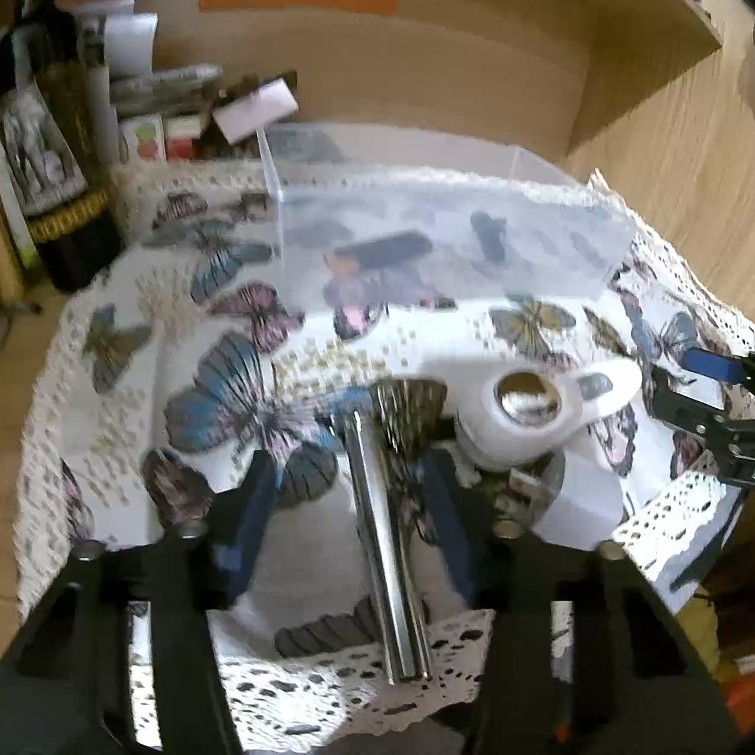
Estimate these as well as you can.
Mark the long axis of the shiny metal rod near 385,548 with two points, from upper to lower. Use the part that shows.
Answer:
356,411 and 414,681
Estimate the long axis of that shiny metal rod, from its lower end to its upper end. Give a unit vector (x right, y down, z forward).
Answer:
[-0.21, -0.76, 0.61]
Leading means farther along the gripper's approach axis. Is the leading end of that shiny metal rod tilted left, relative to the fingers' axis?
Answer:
Yes
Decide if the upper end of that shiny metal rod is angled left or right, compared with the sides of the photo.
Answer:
Left
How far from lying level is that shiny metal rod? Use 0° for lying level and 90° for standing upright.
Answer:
1 degree
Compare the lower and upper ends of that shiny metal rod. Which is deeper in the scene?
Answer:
Upper
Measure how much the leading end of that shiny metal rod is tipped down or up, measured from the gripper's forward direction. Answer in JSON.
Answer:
{"direction": "up", "degrees": 33}
